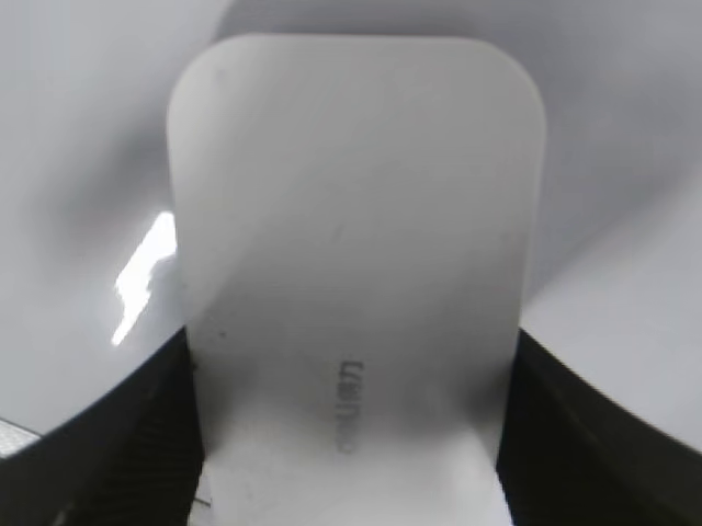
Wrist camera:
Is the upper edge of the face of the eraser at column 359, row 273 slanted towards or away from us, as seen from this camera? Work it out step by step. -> Normal (right, down, forward): [-0.04, 0.39, -0.92]
Result: Towards.
